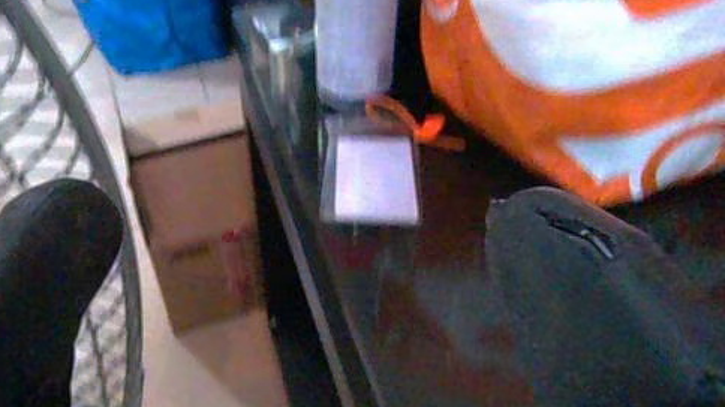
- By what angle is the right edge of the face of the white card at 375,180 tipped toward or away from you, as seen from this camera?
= 5° away.
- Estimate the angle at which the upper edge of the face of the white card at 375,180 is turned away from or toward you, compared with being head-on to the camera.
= 46° away.
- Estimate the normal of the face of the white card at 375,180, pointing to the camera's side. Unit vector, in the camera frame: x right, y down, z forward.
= [0.05, -0.70, -0.72]
